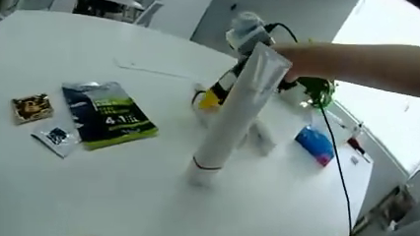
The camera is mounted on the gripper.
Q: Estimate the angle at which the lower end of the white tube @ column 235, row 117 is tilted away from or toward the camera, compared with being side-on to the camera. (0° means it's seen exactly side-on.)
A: 24° away
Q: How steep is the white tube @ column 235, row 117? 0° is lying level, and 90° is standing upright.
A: 88°
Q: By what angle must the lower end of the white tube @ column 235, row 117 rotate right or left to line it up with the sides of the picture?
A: turn it 31° right
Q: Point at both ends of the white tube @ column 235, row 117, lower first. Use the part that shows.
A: column 195, row 184 and column 275, row 51
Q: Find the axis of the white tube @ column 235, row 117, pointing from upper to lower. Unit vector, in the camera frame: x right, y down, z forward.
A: x=-0.43, y=0.81, z=0.40
